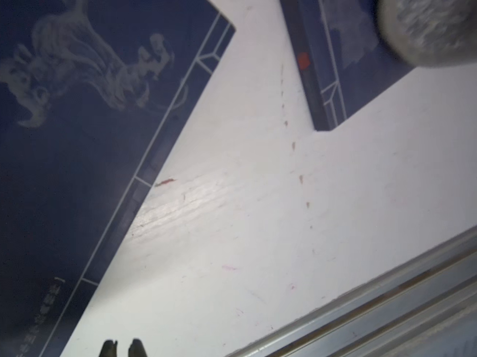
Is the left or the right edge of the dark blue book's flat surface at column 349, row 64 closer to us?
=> Left
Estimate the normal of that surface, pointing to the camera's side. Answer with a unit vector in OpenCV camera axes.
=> [0.55, 0.16, -0.82]
